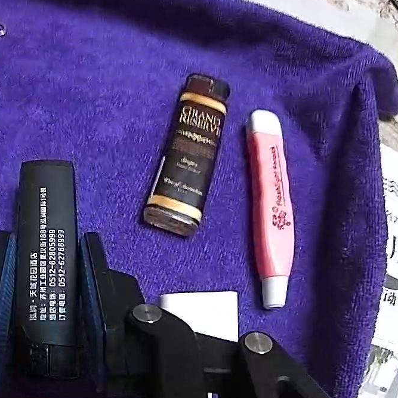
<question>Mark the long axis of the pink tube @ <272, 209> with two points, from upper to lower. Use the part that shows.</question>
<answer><259, 109> and <273, 309></answer>
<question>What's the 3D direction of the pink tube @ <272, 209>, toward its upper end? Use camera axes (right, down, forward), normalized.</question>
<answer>x=0.00, y=-0.91, z=0.41</answer>
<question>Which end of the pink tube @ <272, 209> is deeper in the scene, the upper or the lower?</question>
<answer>the upper end</answer>
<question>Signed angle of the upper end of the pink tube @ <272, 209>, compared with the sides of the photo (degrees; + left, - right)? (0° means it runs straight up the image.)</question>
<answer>4</answer>
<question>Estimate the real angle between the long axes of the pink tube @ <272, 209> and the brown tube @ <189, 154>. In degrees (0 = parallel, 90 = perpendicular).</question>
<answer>14°</answer>
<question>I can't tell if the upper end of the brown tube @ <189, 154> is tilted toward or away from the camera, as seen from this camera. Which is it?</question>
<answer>away from the camera</answer>
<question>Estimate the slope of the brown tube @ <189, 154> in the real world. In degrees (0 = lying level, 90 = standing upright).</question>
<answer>2°</answer>
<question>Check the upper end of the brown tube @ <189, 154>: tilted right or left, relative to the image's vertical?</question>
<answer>right</answer>
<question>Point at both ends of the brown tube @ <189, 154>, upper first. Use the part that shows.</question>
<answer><208, 76> and <165, 232></answer>
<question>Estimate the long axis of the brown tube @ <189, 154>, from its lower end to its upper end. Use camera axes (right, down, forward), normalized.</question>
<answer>x=0.23, y=-0.85, z=0.47</answer>
